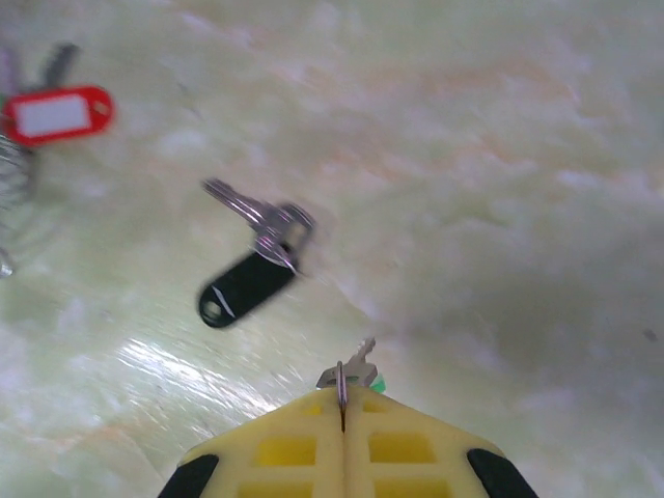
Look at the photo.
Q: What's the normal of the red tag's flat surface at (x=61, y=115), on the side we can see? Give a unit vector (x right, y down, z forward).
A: (-0.09, -0.02, -1.00)
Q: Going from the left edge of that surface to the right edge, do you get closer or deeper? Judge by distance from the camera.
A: closer
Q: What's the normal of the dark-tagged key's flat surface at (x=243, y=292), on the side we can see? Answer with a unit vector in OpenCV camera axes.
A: (-0.17, -0.05, -0.98)
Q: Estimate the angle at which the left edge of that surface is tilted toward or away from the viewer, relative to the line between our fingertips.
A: away from the viewer by 8°
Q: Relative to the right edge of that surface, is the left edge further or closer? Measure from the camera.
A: further
